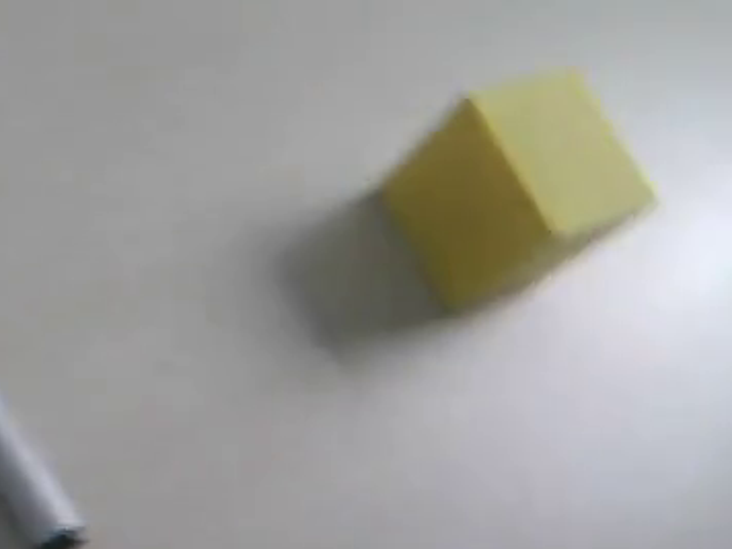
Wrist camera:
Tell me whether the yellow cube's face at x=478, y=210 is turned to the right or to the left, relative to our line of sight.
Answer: To the left
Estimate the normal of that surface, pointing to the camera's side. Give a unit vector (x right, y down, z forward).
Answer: x=-0.74, y=0.31, z=-0.60
